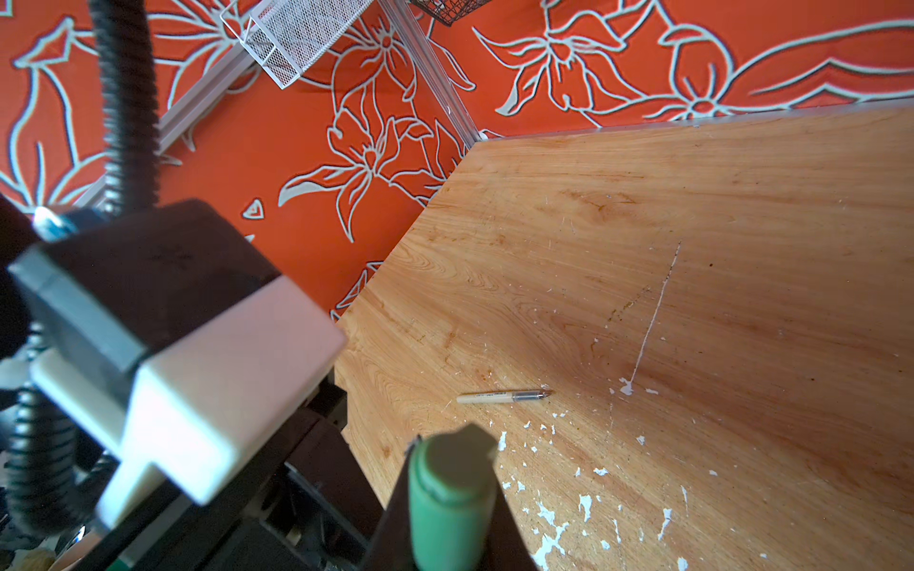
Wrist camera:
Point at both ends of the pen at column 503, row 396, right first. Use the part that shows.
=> column 551, row 394 and column 456, row 399
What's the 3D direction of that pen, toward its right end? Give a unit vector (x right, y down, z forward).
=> [0.81, -0.23, -0.54]
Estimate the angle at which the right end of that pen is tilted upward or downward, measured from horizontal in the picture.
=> 3 degrees up
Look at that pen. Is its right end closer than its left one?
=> Yep
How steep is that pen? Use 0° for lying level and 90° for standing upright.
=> 2 degrees
